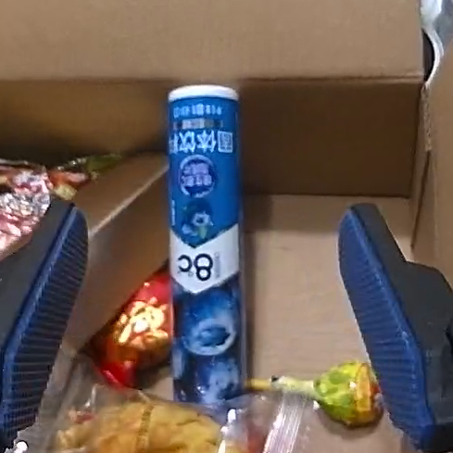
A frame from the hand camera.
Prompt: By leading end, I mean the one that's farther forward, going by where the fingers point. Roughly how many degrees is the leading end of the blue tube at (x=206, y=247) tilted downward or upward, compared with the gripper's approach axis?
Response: upward by 57 deg

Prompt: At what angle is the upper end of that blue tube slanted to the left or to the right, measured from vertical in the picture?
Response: to the left by 2 deg

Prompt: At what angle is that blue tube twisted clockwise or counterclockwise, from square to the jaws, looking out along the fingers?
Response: counterclockwise by 3 deg

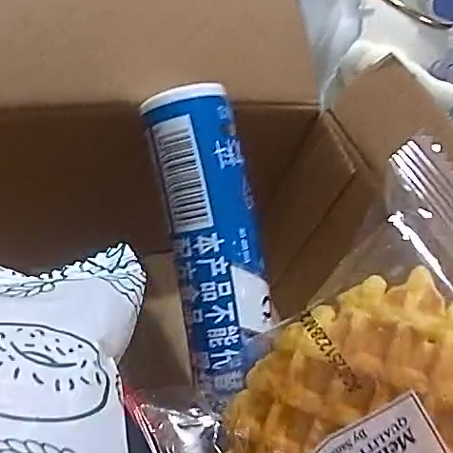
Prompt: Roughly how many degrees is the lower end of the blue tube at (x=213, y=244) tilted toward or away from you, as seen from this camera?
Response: 0 deg

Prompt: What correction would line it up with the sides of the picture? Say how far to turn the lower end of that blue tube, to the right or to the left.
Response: turn it to the left by 8 deg

